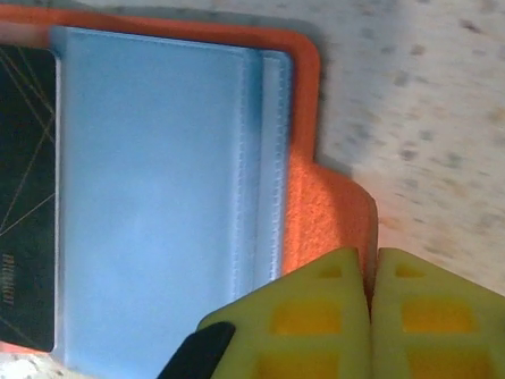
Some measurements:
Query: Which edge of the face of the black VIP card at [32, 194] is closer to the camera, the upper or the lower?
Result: The upper edge.
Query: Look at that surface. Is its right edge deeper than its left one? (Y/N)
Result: N
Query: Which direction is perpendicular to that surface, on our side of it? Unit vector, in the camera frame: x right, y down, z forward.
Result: [-0.47, 0.27, -0.84]
